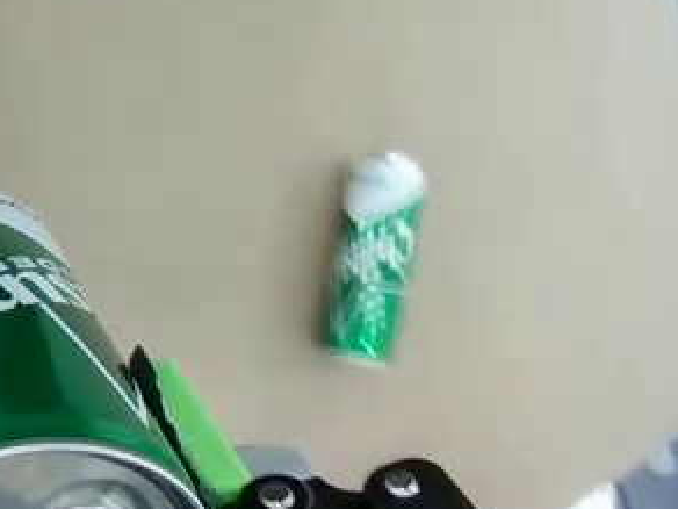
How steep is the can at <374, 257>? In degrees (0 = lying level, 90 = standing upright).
2 degrees
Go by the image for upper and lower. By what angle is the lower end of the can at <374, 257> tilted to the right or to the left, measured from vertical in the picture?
10 degrees left
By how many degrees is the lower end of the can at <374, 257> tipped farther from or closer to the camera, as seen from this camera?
5 degrees closer
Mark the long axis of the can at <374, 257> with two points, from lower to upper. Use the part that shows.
<354, 361> and <390, 153>
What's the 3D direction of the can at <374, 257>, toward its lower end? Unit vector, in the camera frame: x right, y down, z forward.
x=-0.17, y=0.98, z=-0.08
